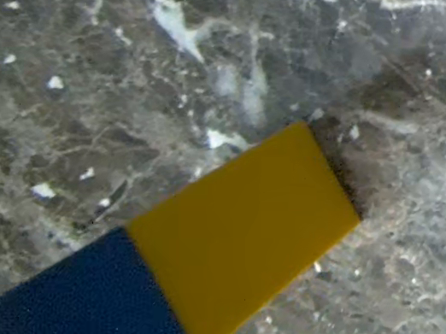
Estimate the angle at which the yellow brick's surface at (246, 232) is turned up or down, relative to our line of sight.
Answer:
Up by 14°.
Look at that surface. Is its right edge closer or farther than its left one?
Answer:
Farther.
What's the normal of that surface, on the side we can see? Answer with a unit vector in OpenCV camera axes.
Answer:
[0.42, -0.27, -0.87]
